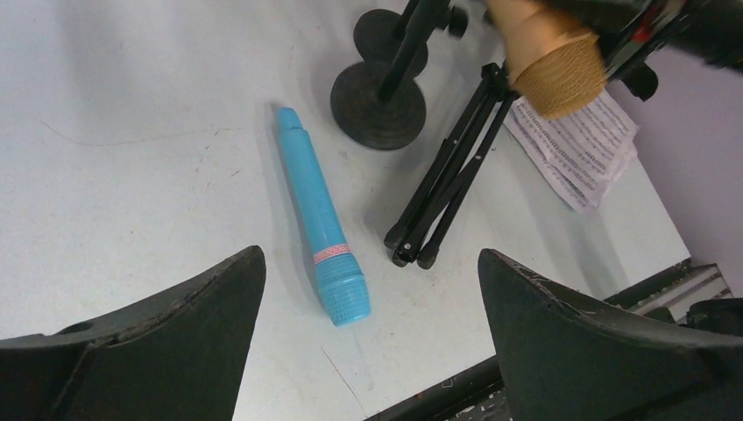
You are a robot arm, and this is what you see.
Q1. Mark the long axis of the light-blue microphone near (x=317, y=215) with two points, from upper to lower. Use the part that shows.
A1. (x=280, y=107) and (x=353, y=321)

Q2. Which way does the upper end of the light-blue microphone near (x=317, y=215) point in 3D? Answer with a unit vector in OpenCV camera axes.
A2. (-0.35, -0.88, 0.31)

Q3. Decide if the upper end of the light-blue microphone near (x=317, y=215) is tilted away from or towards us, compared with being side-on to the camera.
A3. away

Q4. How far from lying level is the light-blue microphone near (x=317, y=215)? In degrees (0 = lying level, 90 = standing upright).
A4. 6°

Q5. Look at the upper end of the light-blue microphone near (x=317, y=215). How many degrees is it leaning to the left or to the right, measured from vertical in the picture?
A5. left by 19°

